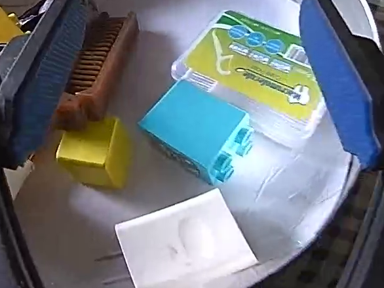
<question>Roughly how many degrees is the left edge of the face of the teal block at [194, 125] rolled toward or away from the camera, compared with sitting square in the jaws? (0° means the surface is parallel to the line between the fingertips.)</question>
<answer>11 degrees away</answer>
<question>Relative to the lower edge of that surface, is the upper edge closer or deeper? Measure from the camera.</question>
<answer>deeper</answer>
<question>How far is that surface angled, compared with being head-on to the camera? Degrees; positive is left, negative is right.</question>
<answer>11</answer>
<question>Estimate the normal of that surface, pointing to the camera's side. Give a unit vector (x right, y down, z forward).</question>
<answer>[-0.19, -0.34, -0.92]</answer>
